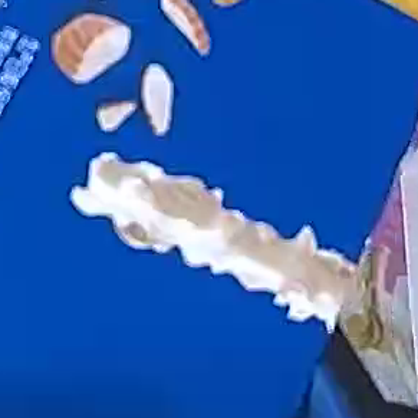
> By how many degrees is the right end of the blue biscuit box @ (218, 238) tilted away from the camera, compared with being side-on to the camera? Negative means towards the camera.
8
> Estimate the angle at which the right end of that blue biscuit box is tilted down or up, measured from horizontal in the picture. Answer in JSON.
{"direction": "down", "degrees": 24}
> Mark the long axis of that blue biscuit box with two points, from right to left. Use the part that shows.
(357, 300) and (79, 174)
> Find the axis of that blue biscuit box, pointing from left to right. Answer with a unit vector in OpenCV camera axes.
(0.90, 0.41, 0.11)
